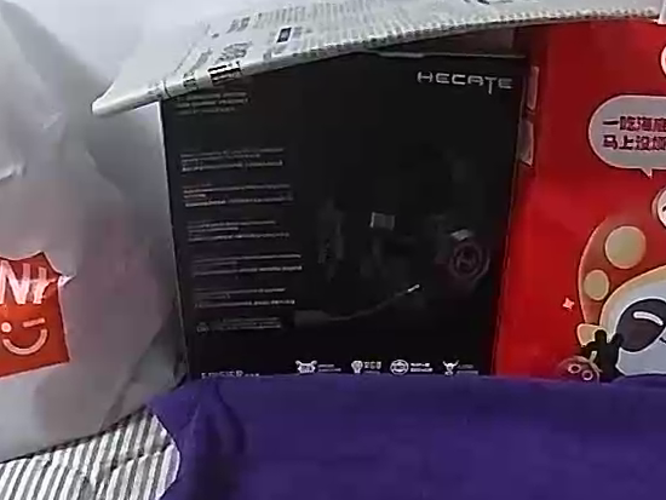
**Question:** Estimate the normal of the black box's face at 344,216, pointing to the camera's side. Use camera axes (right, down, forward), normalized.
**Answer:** x=0.04, y=0.35, z=-0.94

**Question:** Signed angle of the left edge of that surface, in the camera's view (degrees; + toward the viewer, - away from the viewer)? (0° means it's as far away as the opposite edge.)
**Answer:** 3

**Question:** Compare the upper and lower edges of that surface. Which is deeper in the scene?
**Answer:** Lower

